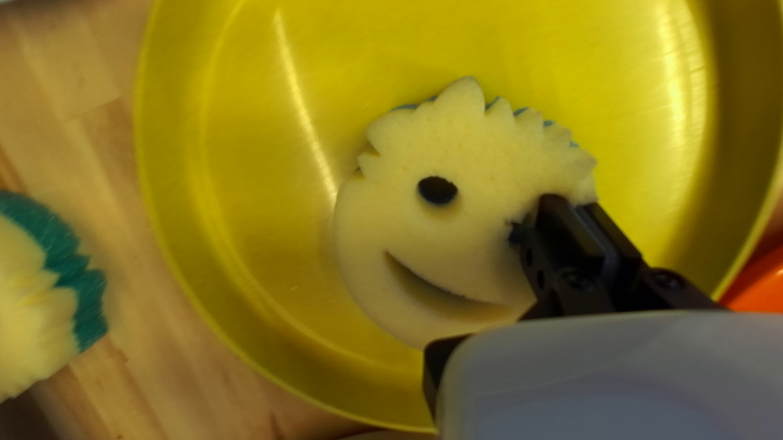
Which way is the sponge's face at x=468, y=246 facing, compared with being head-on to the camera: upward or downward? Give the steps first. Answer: Normal (right, down, forward): x=-0.23, y=0.31, z=-0.92
Result: Downward
